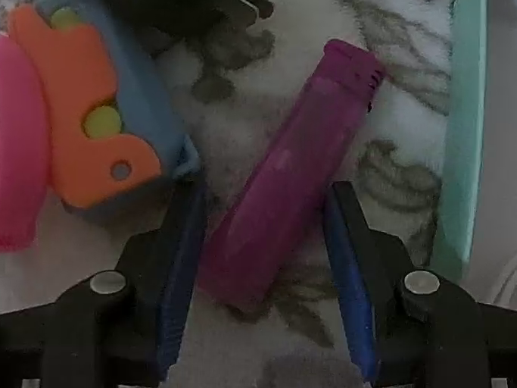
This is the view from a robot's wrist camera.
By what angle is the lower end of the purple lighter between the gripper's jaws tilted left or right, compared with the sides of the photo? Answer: 32° left
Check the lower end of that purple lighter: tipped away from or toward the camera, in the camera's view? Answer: toward the camera
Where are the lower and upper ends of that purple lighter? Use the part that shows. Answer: 214,298 and 366,50
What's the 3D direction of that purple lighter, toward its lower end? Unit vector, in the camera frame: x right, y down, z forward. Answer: x=-0.53, y=0.84, z=-0.13
